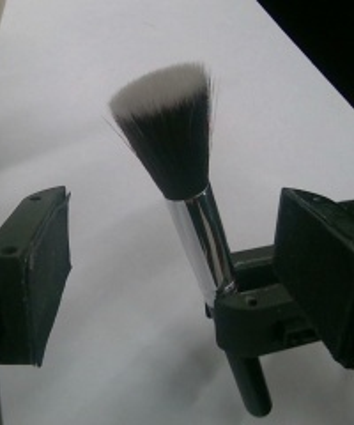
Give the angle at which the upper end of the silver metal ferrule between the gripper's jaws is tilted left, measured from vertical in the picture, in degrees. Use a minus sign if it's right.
17
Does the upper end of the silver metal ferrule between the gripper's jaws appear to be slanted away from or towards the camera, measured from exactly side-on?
towards
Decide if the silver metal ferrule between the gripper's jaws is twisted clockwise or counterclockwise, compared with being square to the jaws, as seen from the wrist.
counterclockwise
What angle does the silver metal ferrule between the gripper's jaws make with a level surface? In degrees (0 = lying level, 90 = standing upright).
36°
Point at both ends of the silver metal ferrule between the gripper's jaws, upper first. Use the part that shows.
(189, 192) and (223, 302)
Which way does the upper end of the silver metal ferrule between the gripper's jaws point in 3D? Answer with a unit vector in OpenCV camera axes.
(-0.27, -0.81, -0.52)
